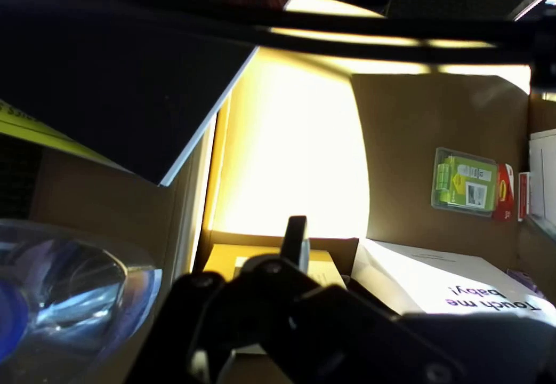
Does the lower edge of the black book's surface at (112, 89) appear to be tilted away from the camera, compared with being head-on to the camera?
no

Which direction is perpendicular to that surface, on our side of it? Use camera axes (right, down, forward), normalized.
x=0.13, y=-0.16, z=-0.98

